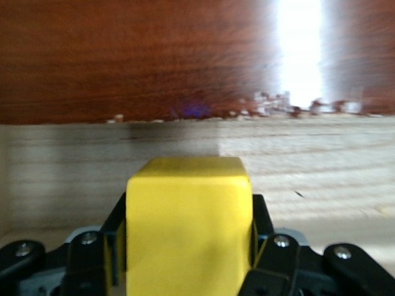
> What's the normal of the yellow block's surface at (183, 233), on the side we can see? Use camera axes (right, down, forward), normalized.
x=-0.06, y=0.10, z=-0.99
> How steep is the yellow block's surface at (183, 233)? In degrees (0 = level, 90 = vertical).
3°
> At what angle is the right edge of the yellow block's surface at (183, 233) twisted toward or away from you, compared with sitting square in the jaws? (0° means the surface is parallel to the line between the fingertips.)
toward by 1°
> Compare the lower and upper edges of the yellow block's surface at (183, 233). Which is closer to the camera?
upper
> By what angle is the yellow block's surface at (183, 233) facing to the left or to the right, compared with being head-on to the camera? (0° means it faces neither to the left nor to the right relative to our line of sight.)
left by 6°
